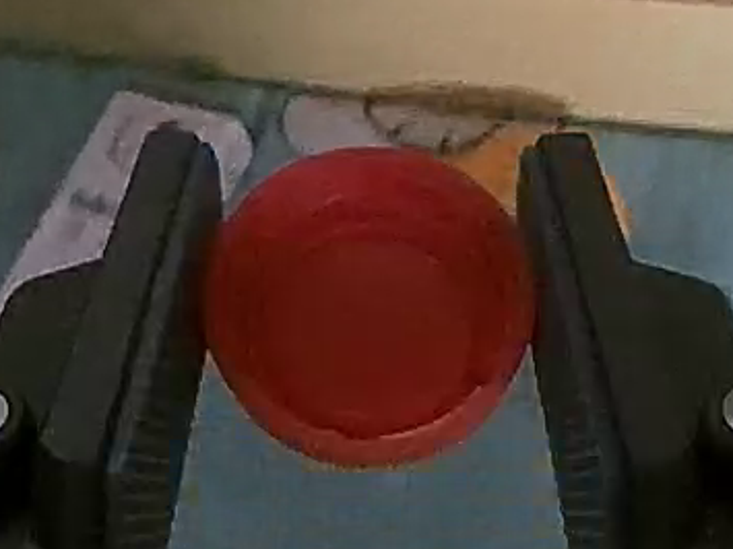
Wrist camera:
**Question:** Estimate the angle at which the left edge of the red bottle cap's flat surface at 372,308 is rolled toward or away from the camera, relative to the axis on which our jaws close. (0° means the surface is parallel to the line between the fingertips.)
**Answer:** 2° away from the camera

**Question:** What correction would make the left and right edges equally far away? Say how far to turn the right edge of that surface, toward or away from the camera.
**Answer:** Turn it 2° away from the camera

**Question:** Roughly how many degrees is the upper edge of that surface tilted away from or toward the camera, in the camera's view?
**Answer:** 11° away from the camera

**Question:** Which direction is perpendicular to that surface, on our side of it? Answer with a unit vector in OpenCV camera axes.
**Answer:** x=-0.04, y=-0.22, z=-0.97

